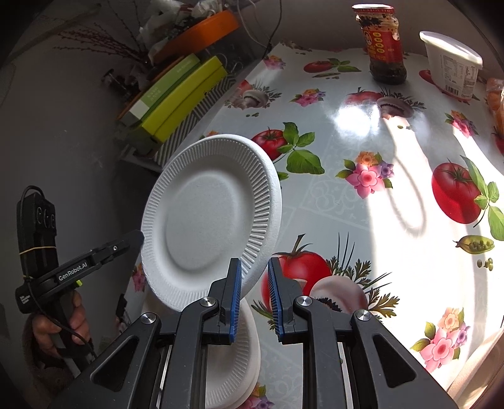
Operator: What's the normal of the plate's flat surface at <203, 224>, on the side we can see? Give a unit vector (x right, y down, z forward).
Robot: x=-0.49, y=-0.33, z=-0.80
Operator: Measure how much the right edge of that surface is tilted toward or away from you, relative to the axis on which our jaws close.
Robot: 30 degrees toward
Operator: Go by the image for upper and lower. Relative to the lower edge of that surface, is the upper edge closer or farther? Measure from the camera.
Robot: Farther
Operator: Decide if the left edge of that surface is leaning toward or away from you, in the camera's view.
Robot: Away
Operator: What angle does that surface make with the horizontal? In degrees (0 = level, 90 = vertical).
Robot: 8 degrees
